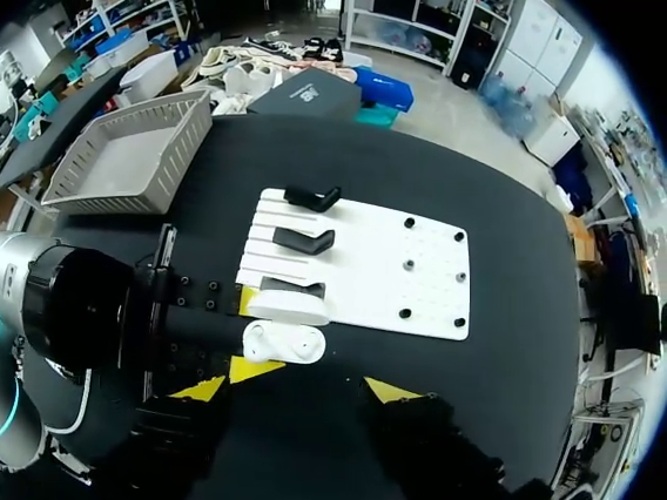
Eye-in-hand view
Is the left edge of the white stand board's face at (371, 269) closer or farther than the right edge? Closer
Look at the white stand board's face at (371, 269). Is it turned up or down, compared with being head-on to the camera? Up
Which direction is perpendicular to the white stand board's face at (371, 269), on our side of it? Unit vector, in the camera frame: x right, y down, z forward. [0.10, -0.38, -0.92]
